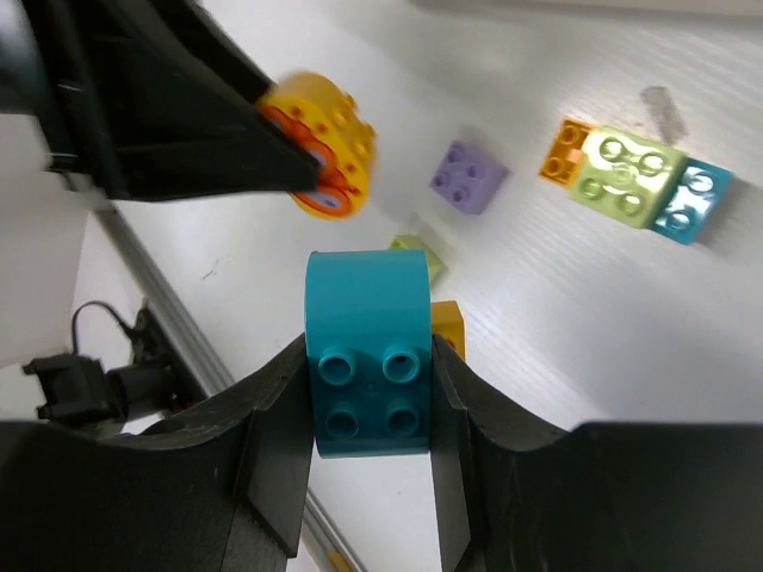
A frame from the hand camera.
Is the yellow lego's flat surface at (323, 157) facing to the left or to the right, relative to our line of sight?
Left
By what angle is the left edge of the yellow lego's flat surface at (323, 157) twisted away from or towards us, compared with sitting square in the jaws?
7° away
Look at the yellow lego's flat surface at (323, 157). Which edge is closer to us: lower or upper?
Upper
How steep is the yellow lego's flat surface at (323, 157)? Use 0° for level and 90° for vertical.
43°
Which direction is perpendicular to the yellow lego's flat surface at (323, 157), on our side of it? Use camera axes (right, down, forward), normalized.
[-0.15, 0.64, -0.75]
